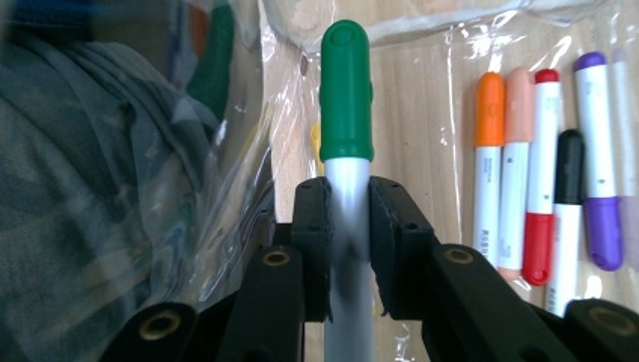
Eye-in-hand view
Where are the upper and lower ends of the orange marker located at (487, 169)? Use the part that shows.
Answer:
(491, 72) and (483, 263)
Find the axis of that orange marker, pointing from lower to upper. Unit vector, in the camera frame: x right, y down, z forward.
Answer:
(0.02, -1.00, -0.04)
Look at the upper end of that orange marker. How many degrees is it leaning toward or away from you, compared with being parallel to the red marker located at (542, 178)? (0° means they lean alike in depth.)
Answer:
toward by 1 degree
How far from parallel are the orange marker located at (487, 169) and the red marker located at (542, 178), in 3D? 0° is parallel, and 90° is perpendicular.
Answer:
1 degree
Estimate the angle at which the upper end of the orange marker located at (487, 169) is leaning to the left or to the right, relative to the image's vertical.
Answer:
right by 2 degrees
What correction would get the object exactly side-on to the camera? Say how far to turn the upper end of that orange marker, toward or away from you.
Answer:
0 degrees
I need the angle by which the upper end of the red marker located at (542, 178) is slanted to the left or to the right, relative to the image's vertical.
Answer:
right by 4 degrees
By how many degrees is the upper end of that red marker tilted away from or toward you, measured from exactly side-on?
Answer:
0 degrees
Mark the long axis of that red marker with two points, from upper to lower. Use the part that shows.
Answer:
(549, 69) and (535, 285)
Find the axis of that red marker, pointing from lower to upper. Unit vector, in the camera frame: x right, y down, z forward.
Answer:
(0.04, -1.00, -0.03)
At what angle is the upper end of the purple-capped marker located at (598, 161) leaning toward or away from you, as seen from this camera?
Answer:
toward by 2 degrees
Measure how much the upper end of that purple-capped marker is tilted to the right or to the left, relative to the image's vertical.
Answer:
left by 5 degrees
